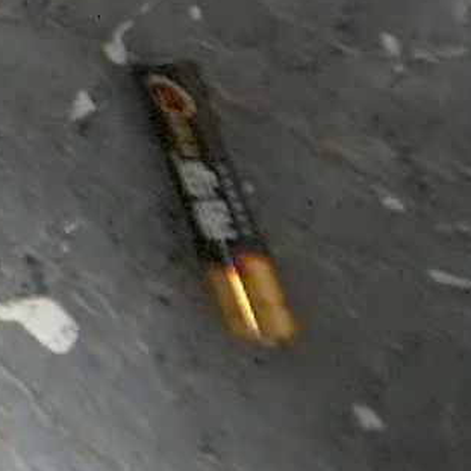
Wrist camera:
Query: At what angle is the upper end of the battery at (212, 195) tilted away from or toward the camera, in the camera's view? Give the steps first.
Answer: Ends: upper (162, 61); lower (267, 344)
Axis, lower to upper (right, down, forward): (-0.21, -0.98, -0.06)
Result: 2° toward
